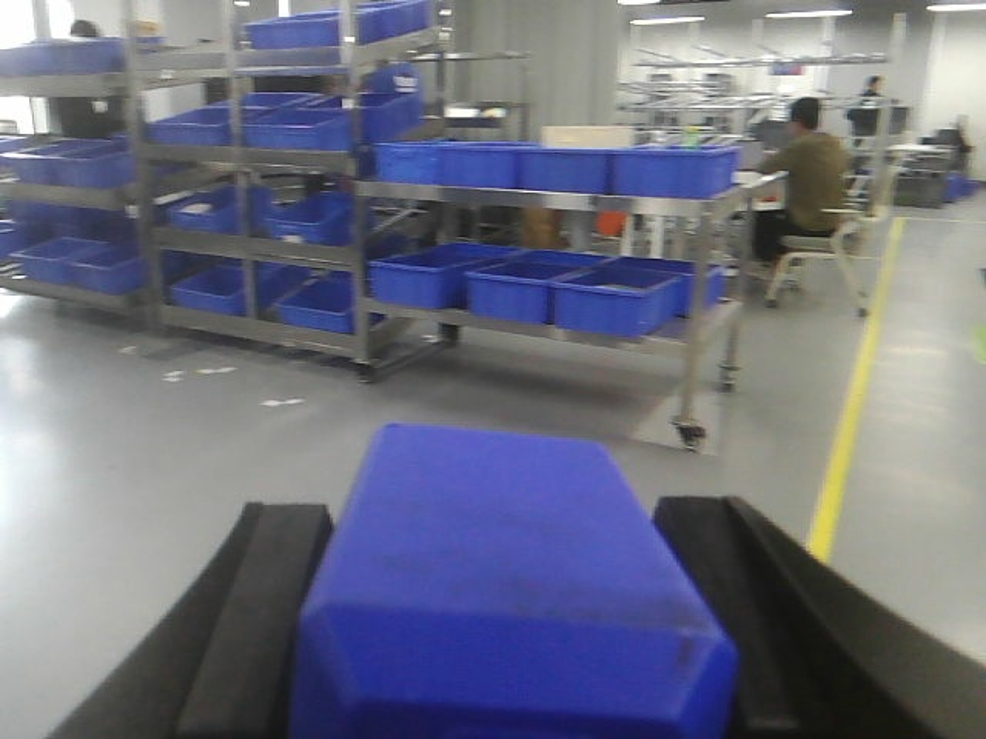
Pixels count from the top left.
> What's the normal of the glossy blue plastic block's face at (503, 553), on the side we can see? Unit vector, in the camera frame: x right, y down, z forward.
[0.04, -0.96, -0.28]
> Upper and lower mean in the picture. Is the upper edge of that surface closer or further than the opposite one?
further
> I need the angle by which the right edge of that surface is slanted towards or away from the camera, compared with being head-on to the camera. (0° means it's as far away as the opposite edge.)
6 deg away from the camera
